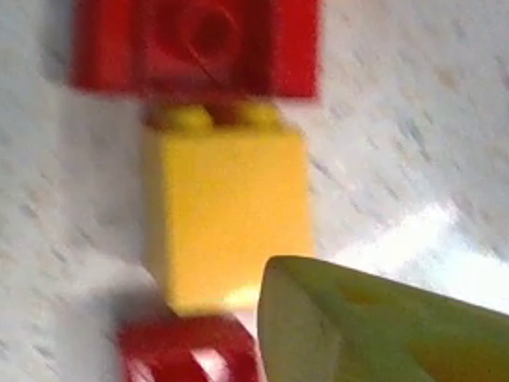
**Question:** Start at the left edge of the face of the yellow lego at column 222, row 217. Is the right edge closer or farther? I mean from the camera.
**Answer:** Farther.

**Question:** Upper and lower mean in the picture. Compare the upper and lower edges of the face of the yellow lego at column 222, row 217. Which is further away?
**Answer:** Lower.

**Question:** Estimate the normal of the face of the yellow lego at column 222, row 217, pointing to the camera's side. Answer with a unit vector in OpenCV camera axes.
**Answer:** (0.31, 0.16, -0.94)

